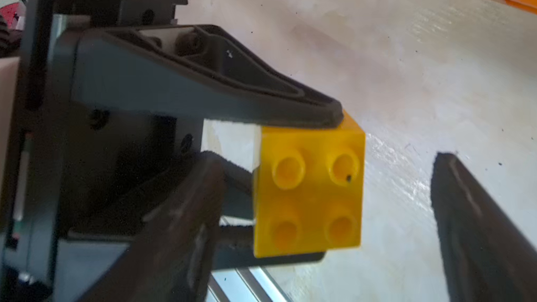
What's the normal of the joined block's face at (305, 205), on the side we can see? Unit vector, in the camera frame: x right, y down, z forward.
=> x=0.02, y=0.37, z=-0.93
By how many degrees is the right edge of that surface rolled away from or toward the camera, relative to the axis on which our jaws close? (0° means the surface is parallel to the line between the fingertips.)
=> away from the camera by 10°
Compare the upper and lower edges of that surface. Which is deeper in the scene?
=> the lower edge
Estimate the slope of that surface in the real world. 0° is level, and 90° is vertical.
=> 42°
